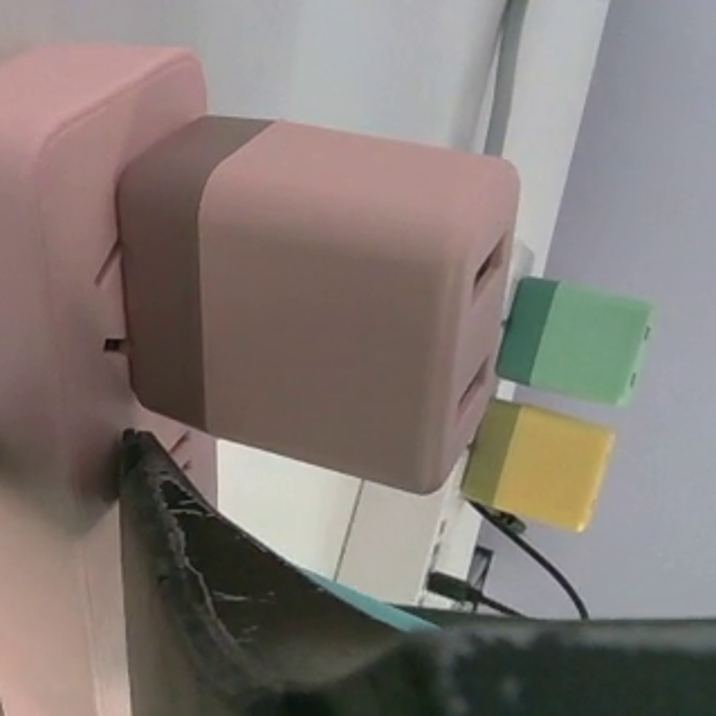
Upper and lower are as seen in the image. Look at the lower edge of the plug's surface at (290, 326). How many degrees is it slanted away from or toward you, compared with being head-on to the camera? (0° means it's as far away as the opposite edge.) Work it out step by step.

Normal (right, down, forward): [-0.26, 0.49, -0.83]
Result: Away from me by 29 deg.

